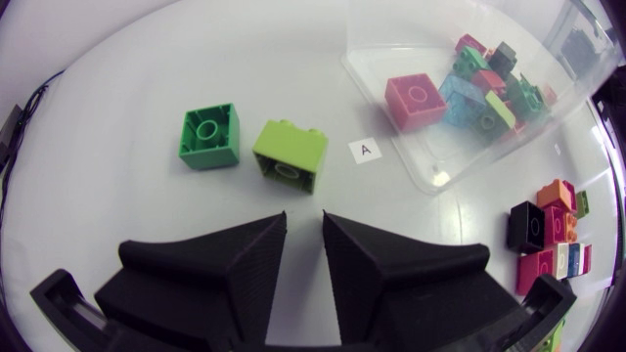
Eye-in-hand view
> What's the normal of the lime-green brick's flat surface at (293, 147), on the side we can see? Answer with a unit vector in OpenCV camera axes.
(0.02, -0.32, -0.95)
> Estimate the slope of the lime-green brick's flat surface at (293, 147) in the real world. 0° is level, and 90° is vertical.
3 degrees
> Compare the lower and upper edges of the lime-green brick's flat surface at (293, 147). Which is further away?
the upper edge
